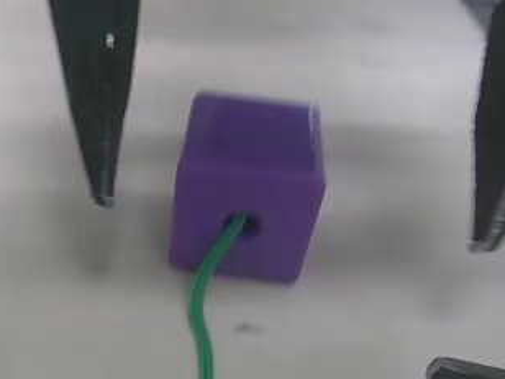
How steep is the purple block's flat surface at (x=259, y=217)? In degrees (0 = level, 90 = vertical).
86 degrees
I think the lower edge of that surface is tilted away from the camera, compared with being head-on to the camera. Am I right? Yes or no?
Yes
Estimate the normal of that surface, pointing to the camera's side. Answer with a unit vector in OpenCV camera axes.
(-0.01, 0.54, -0.84)
